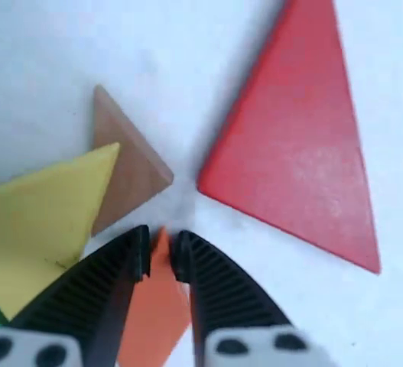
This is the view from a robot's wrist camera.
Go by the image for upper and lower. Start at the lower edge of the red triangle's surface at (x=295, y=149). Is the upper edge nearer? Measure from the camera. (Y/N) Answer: Y
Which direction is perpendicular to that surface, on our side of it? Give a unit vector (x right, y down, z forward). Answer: [0.07, 0.37, -0.93]
